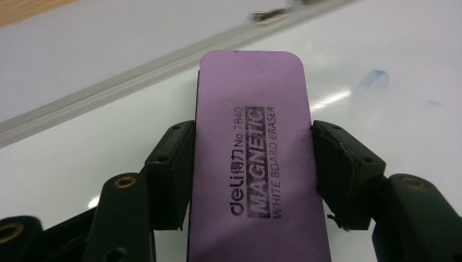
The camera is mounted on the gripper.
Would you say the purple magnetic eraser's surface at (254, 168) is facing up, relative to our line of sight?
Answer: yep
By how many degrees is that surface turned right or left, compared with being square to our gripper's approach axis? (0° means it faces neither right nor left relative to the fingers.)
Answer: right by 2 degrees
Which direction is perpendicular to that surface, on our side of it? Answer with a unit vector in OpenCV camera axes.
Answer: x=0.03, y=-0.40, z=-0.91
